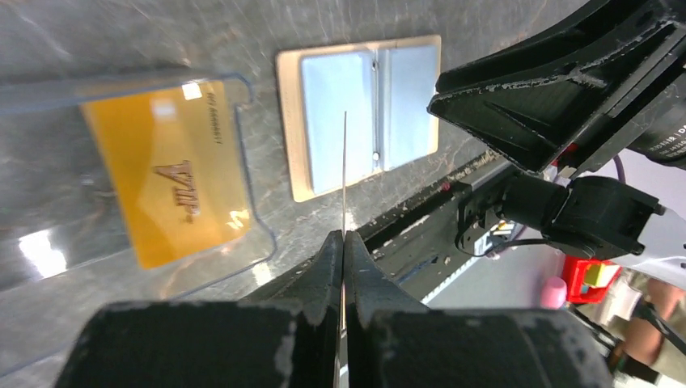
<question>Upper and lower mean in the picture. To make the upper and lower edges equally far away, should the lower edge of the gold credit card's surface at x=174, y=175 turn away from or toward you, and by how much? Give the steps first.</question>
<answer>Normal (right, down, forward): x=0.61, y=0.31, z=-0.73
Result: turn it toward me by 16 degrees</answer>
